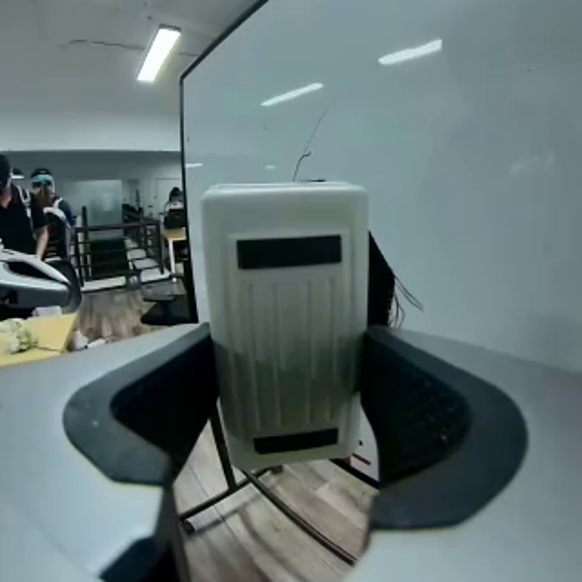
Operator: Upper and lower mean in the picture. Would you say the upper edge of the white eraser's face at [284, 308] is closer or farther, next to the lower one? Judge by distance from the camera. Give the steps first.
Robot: Normal (right, down, forward): (0.11, 0.36, -0.93)
Result: Closer
